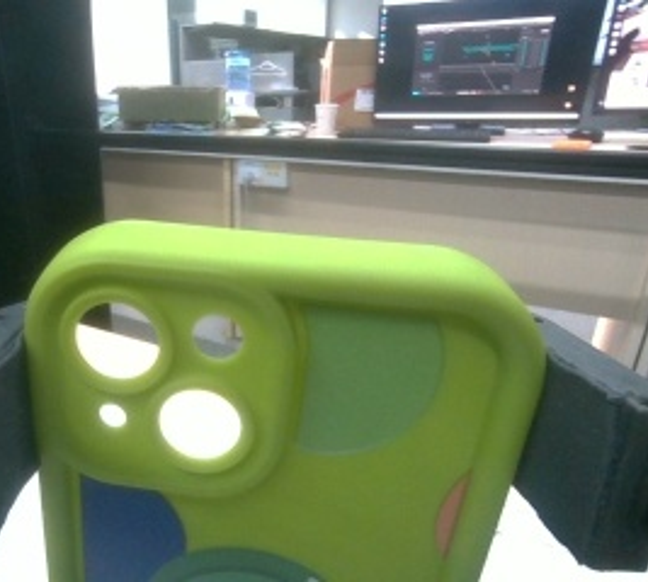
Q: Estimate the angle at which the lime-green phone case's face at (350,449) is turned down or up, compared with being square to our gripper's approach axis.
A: 1 deg up
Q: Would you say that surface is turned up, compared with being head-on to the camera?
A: No
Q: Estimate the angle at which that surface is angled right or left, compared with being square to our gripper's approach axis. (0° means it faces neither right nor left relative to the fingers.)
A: 6 deg left
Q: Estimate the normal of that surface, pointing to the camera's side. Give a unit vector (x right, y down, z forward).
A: x=0.10, y=0.28, z=-0.95
